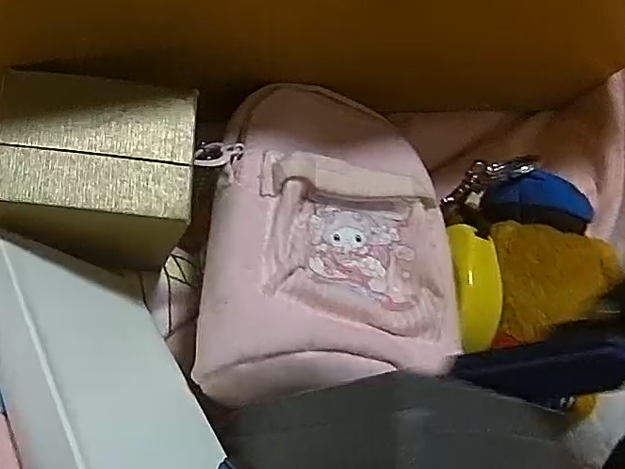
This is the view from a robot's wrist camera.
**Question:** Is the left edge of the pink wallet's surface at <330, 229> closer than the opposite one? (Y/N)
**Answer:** Y

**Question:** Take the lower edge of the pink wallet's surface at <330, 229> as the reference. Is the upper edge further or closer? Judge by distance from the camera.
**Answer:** further

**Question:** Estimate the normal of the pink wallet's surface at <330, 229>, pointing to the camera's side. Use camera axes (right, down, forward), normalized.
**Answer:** (0.45, -0.50, -0.74)

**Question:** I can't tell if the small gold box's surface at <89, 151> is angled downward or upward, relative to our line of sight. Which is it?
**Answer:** upward

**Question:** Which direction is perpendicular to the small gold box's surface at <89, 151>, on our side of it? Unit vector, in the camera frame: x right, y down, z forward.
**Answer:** (0.37, -0.26, -0.89)

